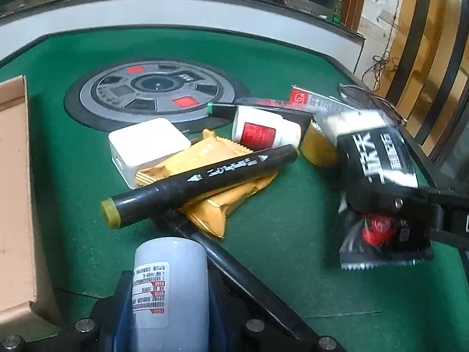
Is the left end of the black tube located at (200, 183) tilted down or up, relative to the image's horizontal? Down.
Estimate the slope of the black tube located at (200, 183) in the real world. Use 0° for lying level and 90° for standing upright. 4°.
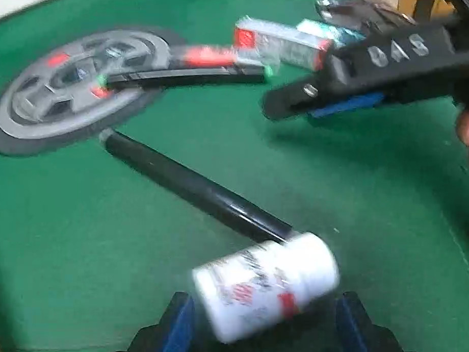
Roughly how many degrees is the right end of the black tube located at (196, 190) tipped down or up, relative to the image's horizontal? 30° down.
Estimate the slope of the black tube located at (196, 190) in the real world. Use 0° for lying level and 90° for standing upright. 0°.
